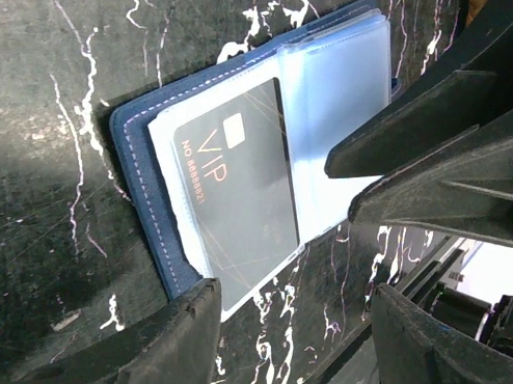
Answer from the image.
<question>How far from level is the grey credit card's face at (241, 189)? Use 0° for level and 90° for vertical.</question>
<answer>2°.</answer>
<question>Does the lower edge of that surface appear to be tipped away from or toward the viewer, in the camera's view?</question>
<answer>Away from the viewer.</answer>
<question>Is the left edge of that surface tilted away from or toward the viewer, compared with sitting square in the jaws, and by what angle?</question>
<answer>52° toward the viewer.</answer>
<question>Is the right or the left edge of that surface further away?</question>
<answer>The right edge.</answer>
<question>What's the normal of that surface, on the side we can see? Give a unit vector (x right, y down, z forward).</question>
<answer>x=0.73, y=0.26, z=-0.63</answer>
